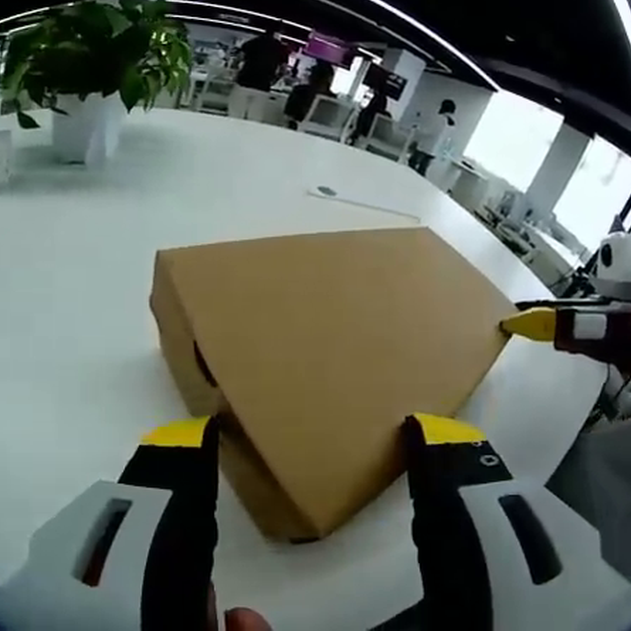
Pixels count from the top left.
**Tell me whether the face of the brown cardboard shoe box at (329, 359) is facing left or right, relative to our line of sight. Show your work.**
Normal (right, down, forward): (0.33, -0.64, -0.70)
Result: right

